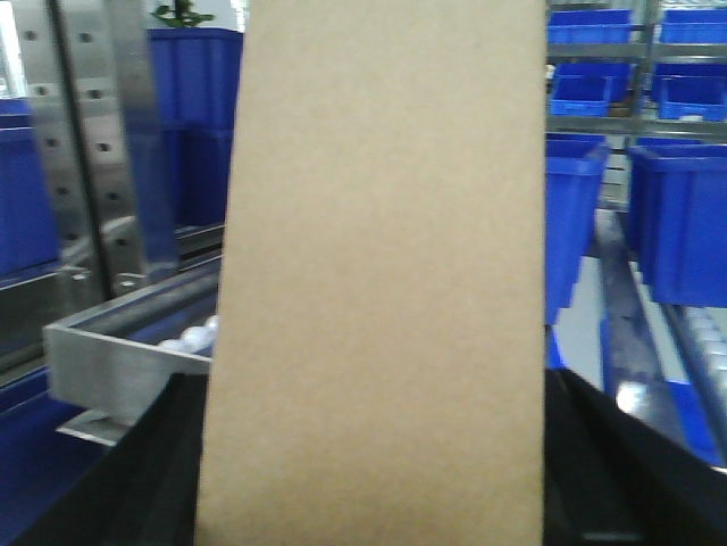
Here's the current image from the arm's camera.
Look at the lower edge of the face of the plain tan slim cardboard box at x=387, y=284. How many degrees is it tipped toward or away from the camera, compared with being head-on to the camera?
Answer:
1° toward the camera.
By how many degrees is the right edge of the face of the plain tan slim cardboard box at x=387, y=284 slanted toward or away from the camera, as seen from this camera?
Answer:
0°.
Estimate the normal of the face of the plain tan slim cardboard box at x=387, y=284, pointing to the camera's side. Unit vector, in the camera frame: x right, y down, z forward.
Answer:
[-0.05, -0.04, -1.00]
